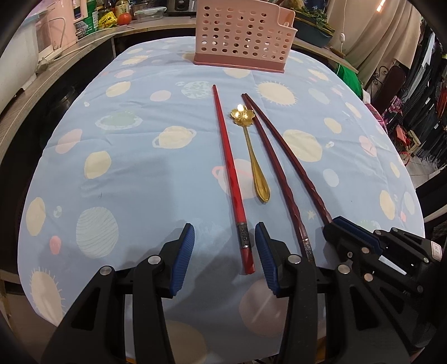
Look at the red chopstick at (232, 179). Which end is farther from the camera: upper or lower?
Upper.
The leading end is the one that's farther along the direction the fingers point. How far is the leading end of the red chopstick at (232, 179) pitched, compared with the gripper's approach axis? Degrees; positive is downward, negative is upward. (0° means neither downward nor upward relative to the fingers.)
-46
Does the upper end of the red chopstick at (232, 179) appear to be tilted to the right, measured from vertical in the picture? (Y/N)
N
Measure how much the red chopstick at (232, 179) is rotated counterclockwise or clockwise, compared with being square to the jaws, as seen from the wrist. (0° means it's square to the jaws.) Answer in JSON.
{"direction": "CCW", "degrees": 11}
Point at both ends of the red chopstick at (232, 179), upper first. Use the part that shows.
(213, 84) and (249, 274)
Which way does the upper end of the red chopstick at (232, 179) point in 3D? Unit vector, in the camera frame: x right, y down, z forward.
x=-0.14, y=-0.87, z=0.47
